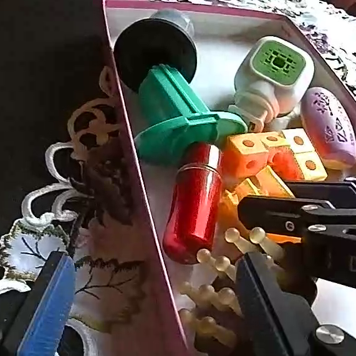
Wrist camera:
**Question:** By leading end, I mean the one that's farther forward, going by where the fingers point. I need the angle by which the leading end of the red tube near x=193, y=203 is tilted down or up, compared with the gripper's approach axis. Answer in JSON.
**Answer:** {"direction": "up", "degrees": 41}

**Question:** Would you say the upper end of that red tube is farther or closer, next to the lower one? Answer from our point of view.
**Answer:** Farther.

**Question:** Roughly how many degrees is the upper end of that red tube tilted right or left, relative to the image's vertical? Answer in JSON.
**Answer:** {"direction": "right", "degrees": 10}

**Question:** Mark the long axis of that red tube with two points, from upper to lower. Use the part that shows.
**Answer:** x=203, y=142 and x=183, y=263

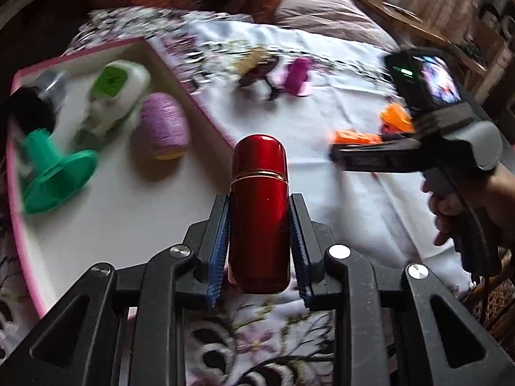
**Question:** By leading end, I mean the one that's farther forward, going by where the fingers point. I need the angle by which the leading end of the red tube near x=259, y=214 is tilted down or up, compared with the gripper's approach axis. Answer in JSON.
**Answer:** {"direction": "up", "degrees": 38}

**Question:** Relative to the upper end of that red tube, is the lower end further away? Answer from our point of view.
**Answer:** No.

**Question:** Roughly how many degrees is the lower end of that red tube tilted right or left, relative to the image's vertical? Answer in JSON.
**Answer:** {"direction": "right", "degrees": 1}

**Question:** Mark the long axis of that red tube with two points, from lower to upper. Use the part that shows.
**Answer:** x=261, y=293 and x=257, y=134

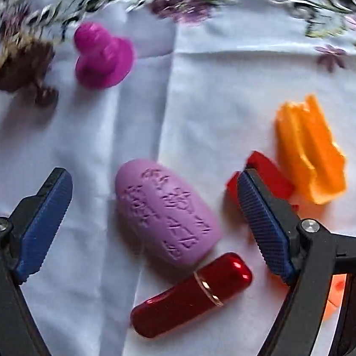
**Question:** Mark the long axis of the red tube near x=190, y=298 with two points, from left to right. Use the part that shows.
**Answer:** x=132, y=326 and x=244, y=263

